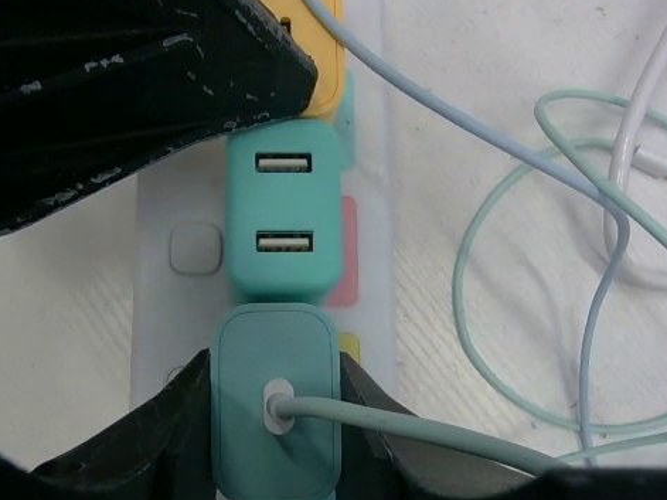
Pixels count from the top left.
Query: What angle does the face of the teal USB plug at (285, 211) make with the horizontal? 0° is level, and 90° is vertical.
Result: 3 deg
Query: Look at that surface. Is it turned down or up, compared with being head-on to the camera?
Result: up
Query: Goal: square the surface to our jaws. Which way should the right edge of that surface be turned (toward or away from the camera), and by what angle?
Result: 0 deg
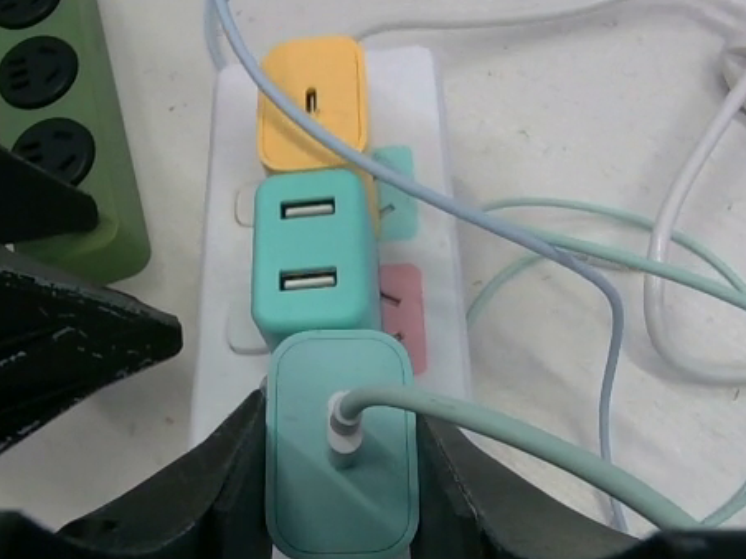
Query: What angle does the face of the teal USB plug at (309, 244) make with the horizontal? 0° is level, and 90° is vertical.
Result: 7 deg
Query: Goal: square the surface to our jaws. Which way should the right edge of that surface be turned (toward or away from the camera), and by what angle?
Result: turn it 4 deg away from the camera
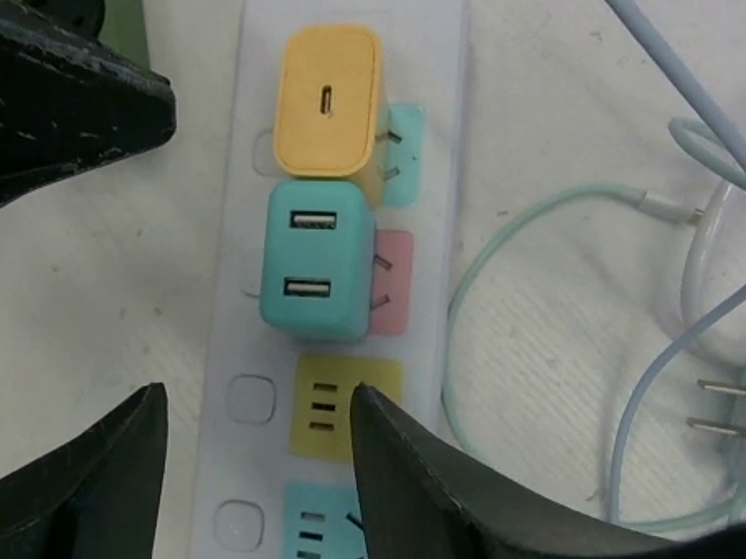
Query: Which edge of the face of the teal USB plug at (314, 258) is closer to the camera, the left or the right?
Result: the right edge
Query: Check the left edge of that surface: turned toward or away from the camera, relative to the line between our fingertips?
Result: away from the camera
